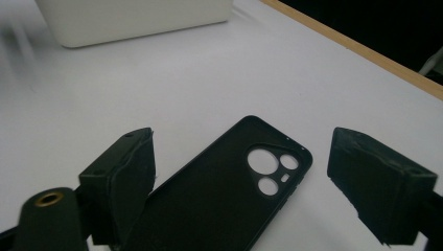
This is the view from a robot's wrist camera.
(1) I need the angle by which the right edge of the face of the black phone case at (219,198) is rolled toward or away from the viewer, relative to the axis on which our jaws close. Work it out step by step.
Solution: Normal (right, down, forward): x=0.14, y=-0.66, z=-0.74
Line between the fingertips: x=1.00, y=0.01, z=0.01
Result: away by 8°
